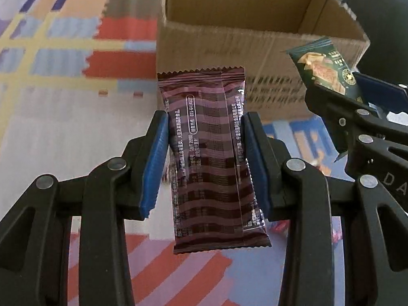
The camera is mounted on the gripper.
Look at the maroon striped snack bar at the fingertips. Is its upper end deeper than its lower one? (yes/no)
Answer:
Yes.
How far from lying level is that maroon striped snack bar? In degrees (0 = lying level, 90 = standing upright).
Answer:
15 degrees.
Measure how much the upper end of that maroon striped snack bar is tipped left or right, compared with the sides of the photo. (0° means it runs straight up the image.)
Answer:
Left by 6 degrees.
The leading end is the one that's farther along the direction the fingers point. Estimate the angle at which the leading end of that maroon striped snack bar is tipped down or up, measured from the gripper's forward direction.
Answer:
Up by 42 degrees.
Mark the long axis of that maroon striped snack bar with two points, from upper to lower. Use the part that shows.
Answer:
(201, 68) and (222, 254)
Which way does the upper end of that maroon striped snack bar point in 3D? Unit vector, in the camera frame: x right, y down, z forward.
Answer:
[-0.10, -0.98, 0.17]
